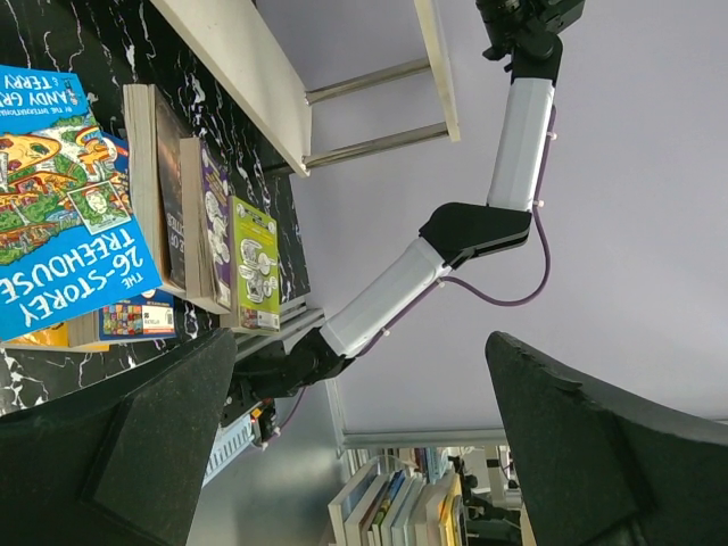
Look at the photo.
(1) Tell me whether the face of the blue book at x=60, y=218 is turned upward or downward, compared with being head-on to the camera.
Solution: Up
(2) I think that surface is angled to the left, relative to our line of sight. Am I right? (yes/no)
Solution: No
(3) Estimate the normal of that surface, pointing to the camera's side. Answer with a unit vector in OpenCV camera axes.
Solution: [0.80, -0.18, -0.57]
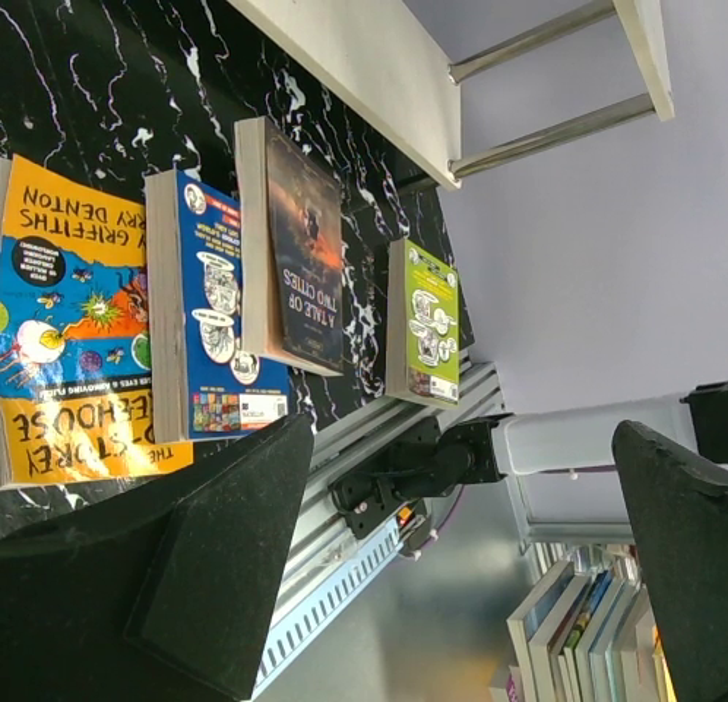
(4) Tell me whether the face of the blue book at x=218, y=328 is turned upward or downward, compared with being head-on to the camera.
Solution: Up
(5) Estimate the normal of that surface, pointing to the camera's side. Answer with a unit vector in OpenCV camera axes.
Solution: [0.90, -0.13, -0.41]
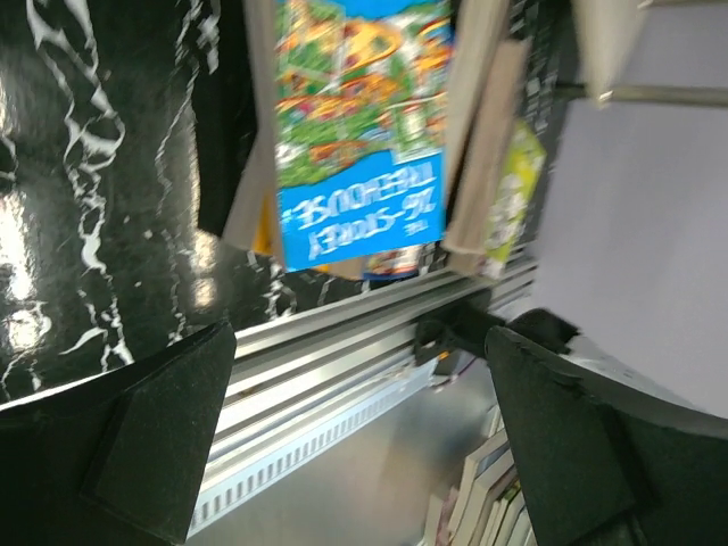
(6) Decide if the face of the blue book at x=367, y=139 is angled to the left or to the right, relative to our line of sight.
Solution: Right
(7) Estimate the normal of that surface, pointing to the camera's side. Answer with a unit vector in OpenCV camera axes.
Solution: [0.56, 0.26, -0.79]
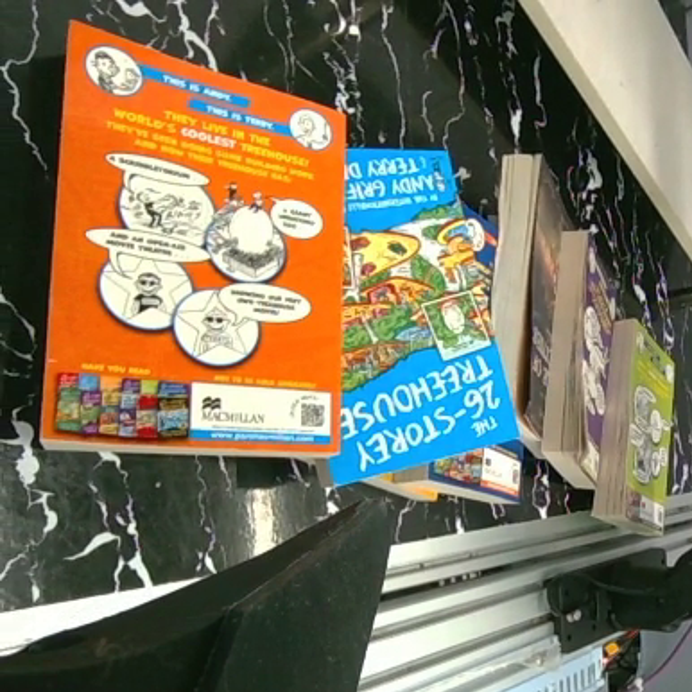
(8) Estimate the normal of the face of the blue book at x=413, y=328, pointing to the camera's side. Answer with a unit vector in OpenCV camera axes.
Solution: [0.31, -0.24, -0.92]
